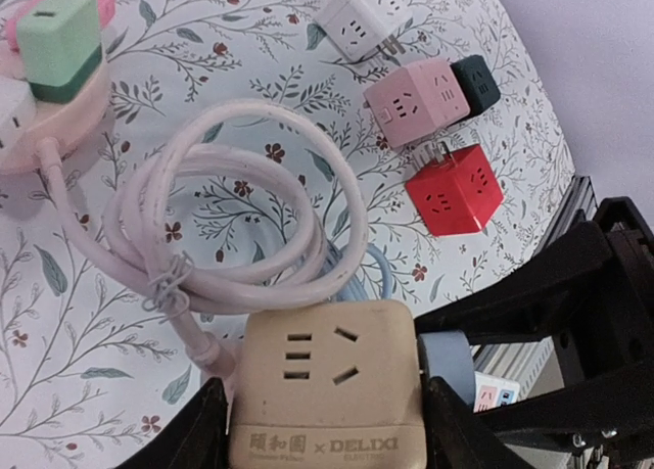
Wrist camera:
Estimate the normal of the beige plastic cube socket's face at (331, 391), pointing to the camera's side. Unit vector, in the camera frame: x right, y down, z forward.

[-0.13, -0.68, -0.72]

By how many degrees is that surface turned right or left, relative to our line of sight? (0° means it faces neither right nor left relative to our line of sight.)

left by 7 degrees

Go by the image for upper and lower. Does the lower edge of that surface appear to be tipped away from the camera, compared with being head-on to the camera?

no

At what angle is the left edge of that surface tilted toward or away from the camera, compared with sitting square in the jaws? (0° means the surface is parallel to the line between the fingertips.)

away by 8 degrees

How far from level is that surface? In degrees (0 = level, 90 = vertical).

53 degrees

